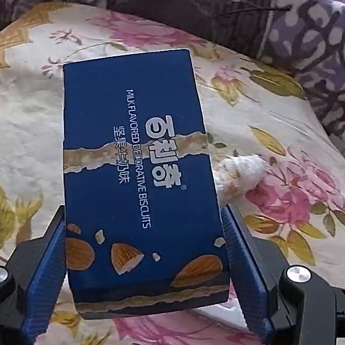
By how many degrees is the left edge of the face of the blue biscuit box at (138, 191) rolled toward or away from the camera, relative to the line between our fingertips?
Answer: 2 degrees away
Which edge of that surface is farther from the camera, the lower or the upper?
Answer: Upper
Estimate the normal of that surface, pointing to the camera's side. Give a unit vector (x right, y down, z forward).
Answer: x=0.05, y=-0.26, z=-0.96
